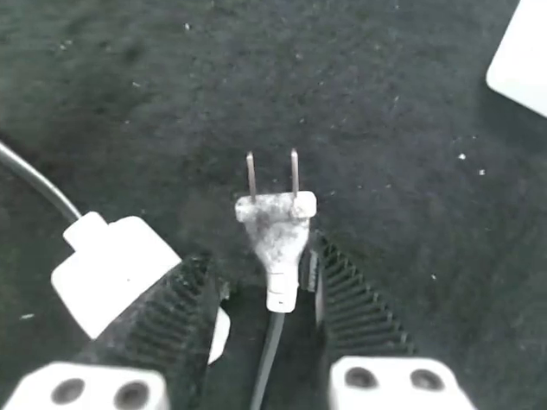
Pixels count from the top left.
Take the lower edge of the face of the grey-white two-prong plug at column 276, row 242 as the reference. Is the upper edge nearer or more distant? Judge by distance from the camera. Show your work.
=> Normal (right, down, forward): [-0.08, 0.08, -0.99]
Result: Nearer
